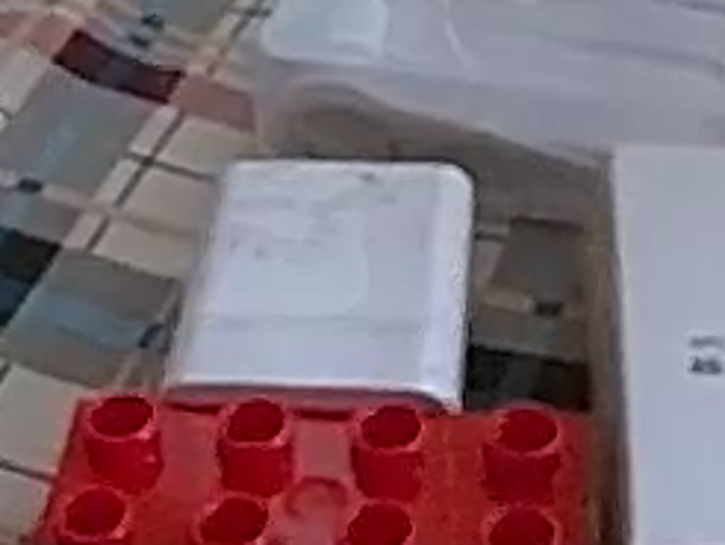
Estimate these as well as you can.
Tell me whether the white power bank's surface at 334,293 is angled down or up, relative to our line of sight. Up.
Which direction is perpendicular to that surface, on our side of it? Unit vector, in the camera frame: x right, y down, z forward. [-0.03, -0.77, -0.64]
